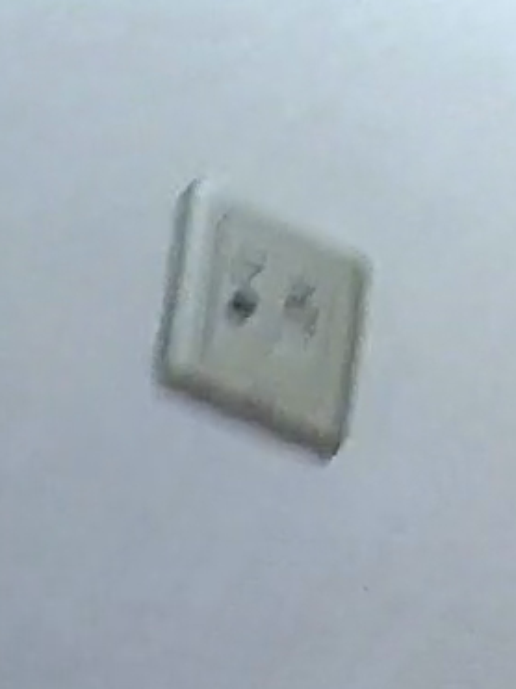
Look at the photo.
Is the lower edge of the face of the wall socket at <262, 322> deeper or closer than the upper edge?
Closer.
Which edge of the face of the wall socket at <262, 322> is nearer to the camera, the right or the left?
Left.
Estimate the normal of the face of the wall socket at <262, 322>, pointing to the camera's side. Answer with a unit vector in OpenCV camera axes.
x=0.42, y=-0.17, z=-0.89
